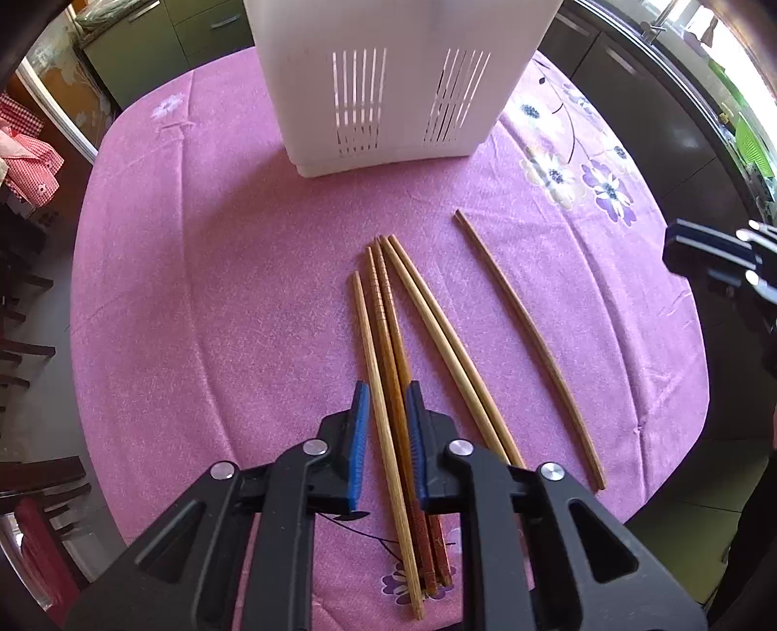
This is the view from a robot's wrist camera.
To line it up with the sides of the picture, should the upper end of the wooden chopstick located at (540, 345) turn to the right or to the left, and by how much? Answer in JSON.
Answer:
{"turn": "right", "degrees": 28}
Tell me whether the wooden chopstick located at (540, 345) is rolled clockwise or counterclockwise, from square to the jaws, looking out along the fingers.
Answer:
CCW.
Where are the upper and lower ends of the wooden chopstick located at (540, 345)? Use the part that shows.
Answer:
(455, 211) and (603, 489)
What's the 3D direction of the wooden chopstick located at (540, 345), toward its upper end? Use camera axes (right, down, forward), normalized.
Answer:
x=-0.51, y=-0.85, z=0.13
